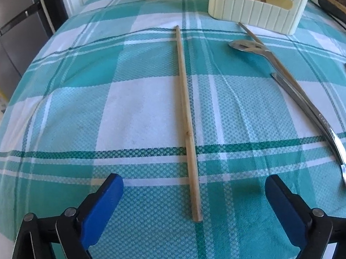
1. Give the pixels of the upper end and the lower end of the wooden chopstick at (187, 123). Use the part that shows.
(178, 25) and (198, 222)
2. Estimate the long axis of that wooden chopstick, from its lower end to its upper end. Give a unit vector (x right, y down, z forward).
(-0.05, -0.87, 0.48)
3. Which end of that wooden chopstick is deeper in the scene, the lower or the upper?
upper
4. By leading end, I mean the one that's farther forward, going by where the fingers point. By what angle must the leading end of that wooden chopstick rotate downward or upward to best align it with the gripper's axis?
turn it down by 45 deg
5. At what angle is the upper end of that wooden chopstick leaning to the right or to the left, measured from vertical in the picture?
left by 6 deg
